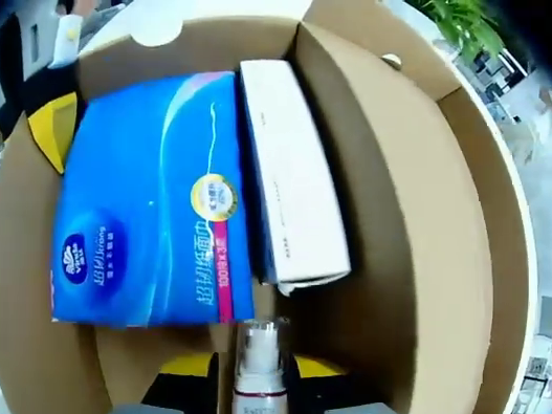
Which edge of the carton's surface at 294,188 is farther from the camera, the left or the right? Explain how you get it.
Normal (right, down, forward): [0.15, -0.35, -0.92]
Result: Right
